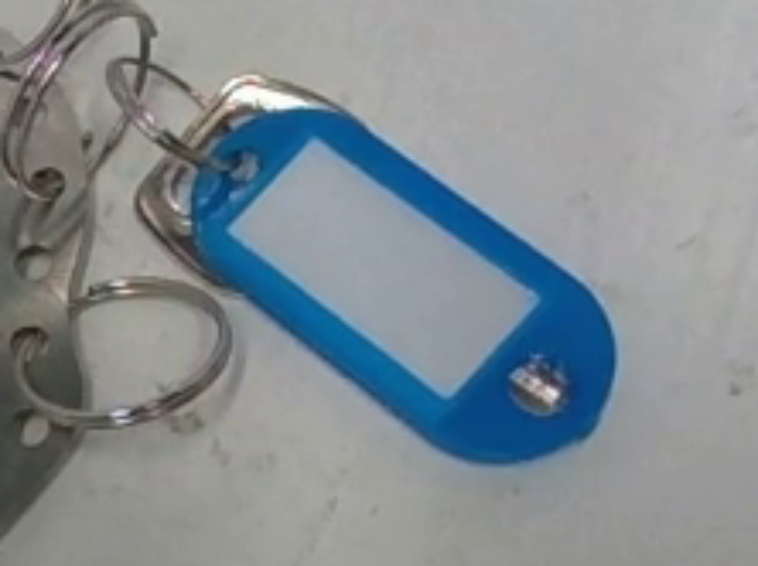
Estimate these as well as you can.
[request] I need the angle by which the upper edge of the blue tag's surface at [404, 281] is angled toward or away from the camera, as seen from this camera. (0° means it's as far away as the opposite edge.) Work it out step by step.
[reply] Normal (right, down, forward): x=0.09, y=-0.41, z=-0.91
Result: 24 deg away
